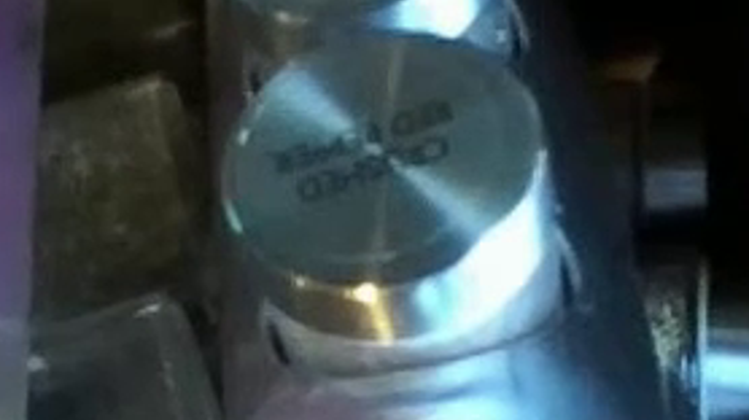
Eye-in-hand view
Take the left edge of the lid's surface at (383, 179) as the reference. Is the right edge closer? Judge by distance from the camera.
Yes.
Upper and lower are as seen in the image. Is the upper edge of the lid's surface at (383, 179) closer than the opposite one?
No.
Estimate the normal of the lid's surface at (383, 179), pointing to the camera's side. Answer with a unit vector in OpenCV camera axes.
[-0.26, -0.67, -0.70]
